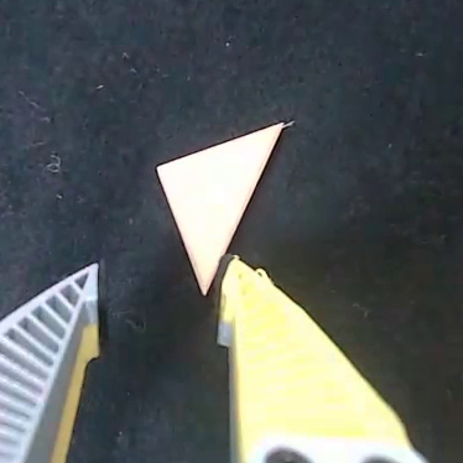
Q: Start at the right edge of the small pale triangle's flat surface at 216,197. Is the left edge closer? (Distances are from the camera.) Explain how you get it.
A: Normal (right, down, forward): x=0.18, y=0.02, z=-0.98
Result: Yes.
